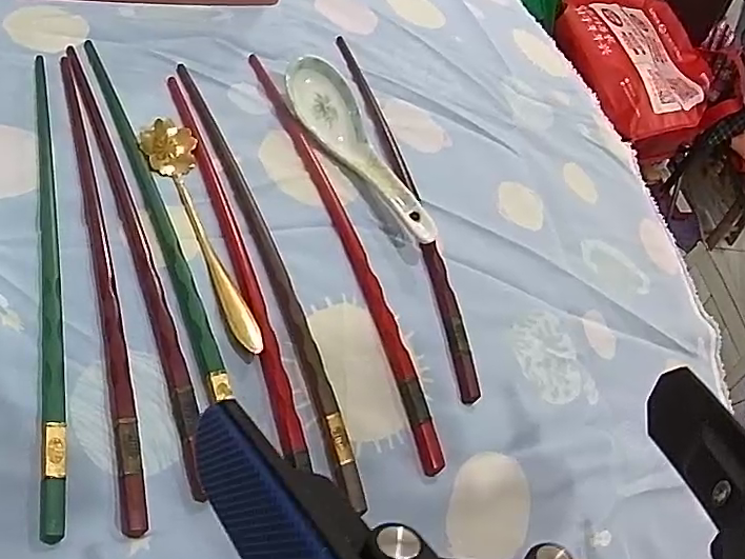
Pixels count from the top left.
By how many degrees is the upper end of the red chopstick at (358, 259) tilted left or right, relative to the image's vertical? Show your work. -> Ends: upper (250, 56); lower (436, 474)
Result: 24 degrees left
